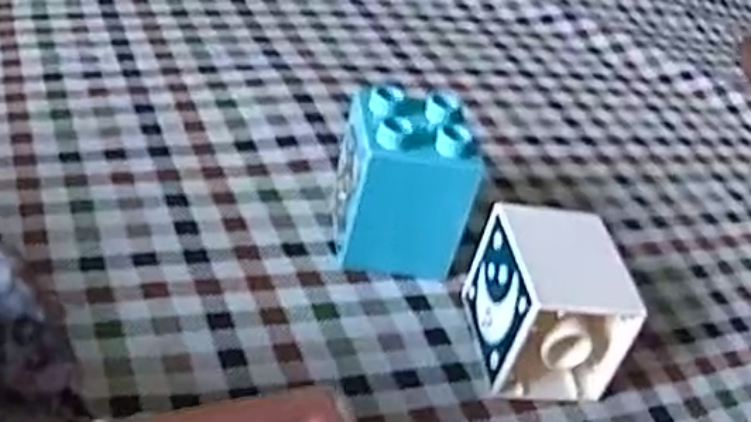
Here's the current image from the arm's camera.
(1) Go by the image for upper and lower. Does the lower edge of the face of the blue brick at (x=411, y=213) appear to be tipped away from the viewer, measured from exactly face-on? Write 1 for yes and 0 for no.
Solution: 1
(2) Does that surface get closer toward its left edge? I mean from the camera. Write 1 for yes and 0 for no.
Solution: 1
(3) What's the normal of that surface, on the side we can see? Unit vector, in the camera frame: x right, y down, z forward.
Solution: (0.10, 0.58, -0.81)
